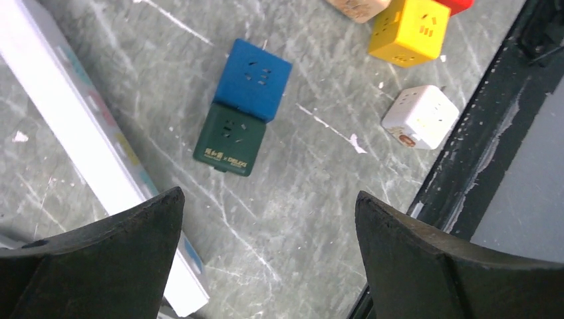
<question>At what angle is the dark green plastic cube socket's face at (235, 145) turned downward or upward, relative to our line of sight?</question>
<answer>Upward by 3 deg.</answer>
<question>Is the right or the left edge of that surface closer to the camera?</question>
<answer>The left edge.</answer>
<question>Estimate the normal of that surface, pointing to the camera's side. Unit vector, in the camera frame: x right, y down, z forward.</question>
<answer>x=0.31, y=-0.01, z=-0.95</answer>
